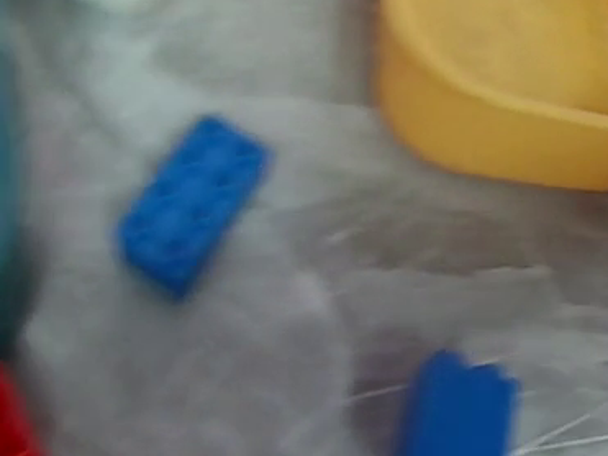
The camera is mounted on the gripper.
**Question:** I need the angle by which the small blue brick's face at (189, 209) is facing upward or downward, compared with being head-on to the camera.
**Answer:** 27 deg up

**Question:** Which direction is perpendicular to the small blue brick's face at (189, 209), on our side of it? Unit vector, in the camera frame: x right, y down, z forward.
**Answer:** (0.18, -0.43, -0.88)

